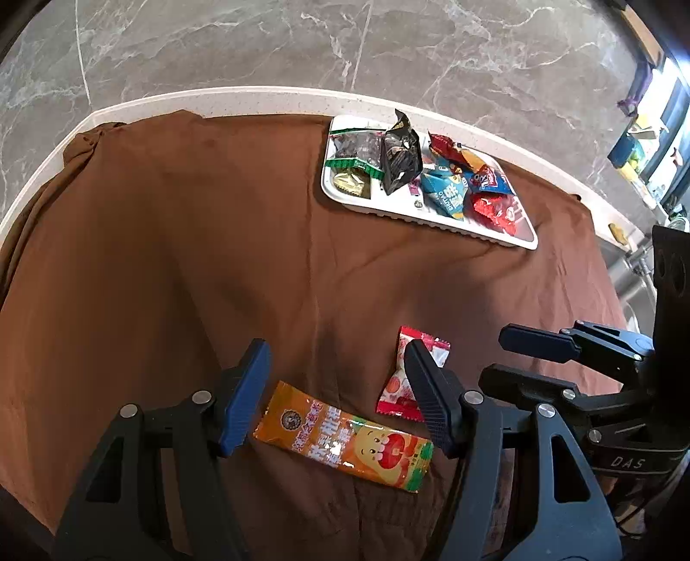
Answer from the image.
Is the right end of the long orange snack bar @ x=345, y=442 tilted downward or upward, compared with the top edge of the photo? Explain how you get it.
Ends: right x=428, y=469; left x=265, y=405
Result: downward
